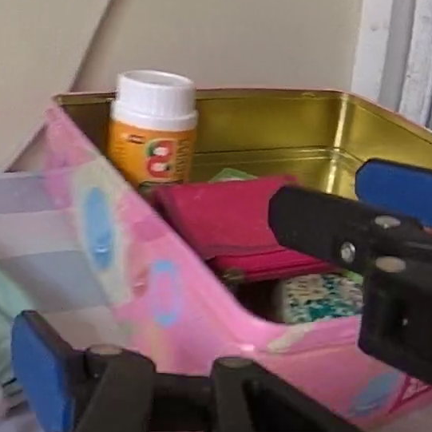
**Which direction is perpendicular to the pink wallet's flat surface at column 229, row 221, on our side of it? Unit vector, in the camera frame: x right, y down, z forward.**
[0.27, -0.75, -0.60]

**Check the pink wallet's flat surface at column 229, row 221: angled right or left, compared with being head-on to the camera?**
Right.

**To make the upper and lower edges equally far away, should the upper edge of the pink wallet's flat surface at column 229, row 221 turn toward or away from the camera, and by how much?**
Turn it toward the camera by 51 degrees.

